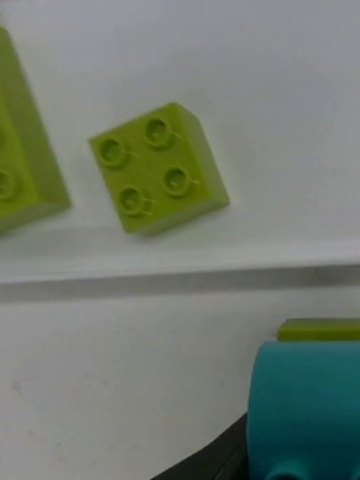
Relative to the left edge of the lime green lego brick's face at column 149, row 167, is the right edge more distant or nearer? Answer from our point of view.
nearer
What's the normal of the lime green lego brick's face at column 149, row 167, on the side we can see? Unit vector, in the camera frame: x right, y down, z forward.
(-0.37, 0.00, -0.93)
